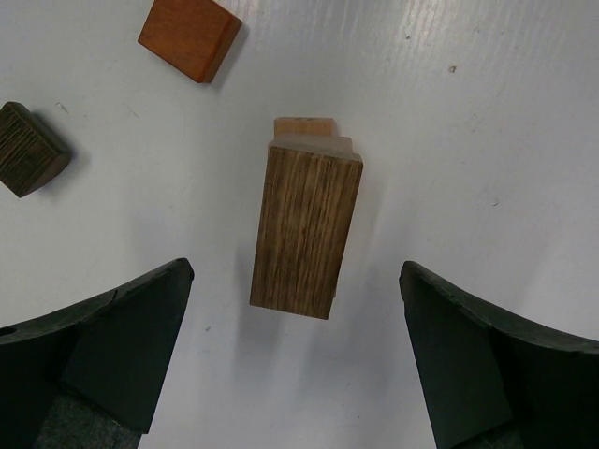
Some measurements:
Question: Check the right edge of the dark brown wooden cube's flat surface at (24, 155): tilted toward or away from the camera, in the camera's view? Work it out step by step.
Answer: Normal (right, down, forward): (-0.10, 0.40, -0.91)
Result: Toward.

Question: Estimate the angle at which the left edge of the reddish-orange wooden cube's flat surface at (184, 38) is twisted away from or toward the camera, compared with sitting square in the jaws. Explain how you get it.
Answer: Normal (right, down, forward): (-0.10, 0.37, -0.92)
Line between the fingertips: (1.00, 0.00, -0.03)
Result: 4 degrees away.

